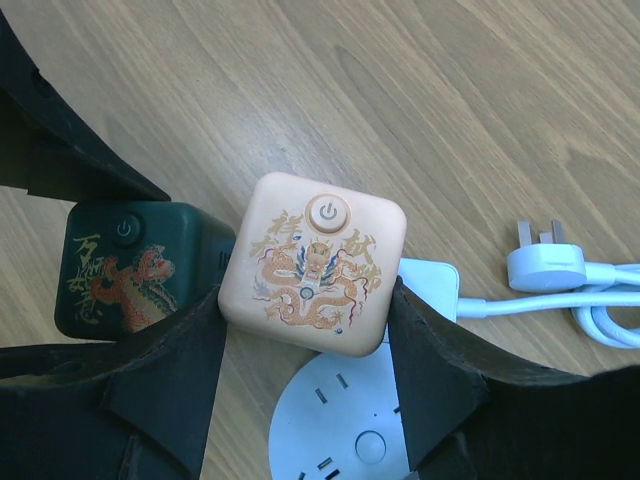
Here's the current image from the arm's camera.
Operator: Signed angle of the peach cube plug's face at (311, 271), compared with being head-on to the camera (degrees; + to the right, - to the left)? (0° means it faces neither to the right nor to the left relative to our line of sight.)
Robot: 0
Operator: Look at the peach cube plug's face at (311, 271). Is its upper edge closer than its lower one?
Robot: No.
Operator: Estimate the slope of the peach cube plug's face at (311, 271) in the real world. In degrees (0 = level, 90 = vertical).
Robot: 9 deg.
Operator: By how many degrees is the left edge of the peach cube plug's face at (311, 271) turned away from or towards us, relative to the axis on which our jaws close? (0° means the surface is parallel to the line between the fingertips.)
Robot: Towards us by 2 deg.
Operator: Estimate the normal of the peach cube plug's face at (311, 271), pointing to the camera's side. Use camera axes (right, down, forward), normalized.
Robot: x=0.03, y=-0.26, z=-0.97
